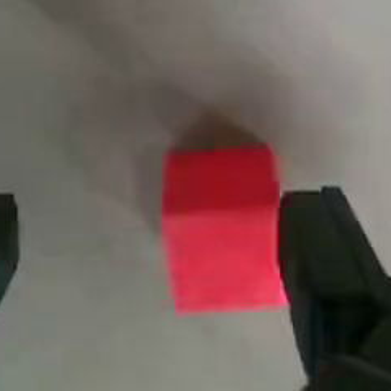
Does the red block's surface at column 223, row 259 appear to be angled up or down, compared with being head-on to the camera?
down
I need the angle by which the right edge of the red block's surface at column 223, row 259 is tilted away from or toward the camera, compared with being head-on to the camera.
away from the camera by 3 deg
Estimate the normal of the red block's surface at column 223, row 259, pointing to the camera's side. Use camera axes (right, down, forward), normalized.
(0.01, 0.54, -0.84)
